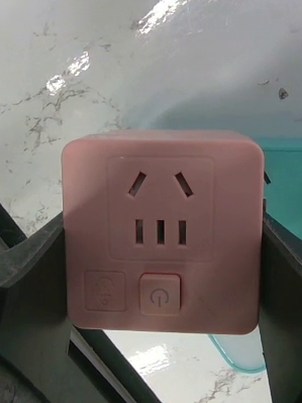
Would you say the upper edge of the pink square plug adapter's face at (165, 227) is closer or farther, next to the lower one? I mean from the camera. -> Closer
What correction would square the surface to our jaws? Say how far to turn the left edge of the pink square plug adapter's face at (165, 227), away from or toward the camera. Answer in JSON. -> {"turn": "toward", "degrees": 2}
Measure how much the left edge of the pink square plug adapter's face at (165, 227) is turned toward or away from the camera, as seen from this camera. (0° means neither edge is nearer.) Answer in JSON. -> {"direction": "away", "degrees": 3}
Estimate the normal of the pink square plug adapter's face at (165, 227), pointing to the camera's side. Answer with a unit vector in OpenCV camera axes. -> x=-0.09, y=0.18, z=-0.98
